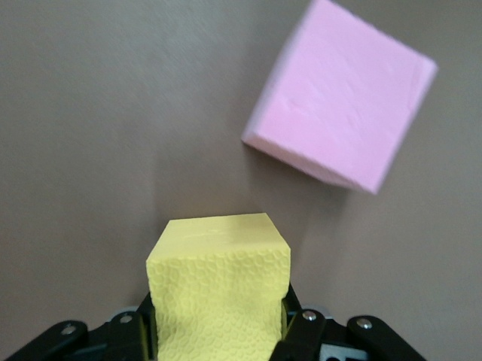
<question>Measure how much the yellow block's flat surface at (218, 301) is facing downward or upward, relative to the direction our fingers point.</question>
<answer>2° downward</answer>
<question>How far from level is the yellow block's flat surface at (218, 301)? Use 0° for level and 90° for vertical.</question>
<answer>3°</answer>
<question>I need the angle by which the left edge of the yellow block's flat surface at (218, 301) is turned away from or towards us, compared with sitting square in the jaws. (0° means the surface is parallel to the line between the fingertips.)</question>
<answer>5° towards us</answer>
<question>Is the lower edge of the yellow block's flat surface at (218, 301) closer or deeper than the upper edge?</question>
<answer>deeper</answer>
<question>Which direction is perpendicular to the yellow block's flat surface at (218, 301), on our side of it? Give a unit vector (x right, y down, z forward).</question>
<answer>[0.09, 0.15, -0.98]</answer>
